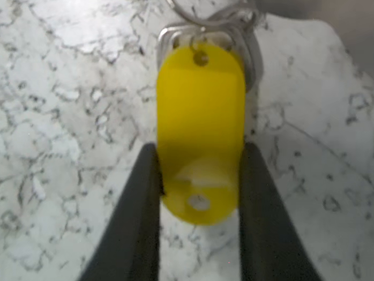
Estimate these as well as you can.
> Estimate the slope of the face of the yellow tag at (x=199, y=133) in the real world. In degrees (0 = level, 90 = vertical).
6°
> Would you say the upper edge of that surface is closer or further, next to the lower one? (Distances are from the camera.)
closer
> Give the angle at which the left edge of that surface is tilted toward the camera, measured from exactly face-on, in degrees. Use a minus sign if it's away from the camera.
-4
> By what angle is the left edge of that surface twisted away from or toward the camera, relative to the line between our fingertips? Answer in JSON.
{"direction": "away", "degrees": 4}
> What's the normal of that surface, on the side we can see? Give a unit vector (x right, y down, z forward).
x=-0.09, y=0.54, z=-0.84
